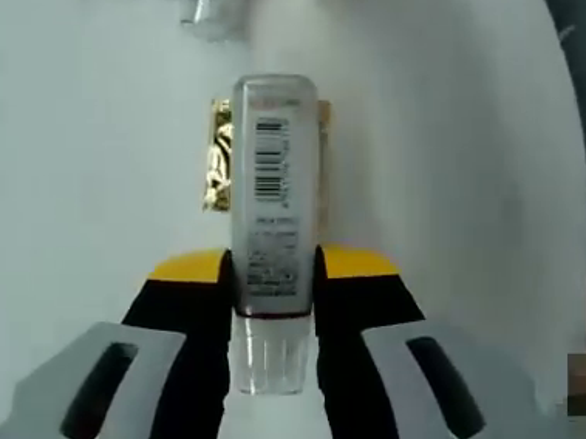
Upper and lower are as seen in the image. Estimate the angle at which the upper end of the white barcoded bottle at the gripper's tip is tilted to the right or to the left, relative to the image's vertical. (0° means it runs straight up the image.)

To the left by 1°.

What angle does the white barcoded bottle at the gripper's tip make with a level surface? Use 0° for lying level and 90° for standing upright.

2°.

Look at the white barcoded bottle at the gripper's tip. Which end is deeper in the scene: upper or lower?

The lower end.

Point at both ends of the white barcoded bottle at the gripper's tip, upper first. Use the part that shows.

(270, 76) and (272, 393)

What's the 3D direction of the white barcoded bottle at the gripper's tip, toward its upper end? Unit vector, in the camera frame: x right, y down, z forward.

[-0.01, -0.98, -0.21]

